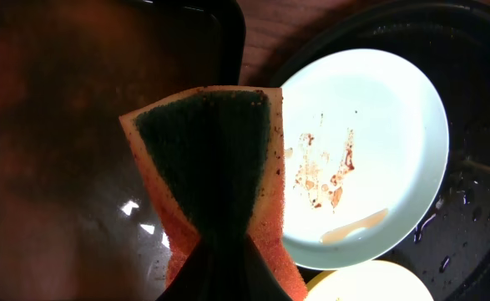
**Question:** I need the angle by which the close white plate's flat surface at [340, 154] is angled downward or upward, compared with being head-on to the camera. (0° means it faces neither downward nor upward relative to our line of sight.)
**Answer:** 18 deg downward

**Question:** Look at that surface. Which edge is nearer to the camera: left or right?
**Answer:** the left edge

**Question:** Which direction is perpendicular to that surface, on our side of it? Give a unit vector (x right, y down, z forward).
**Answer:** (0.24, 0.24, -0.94)

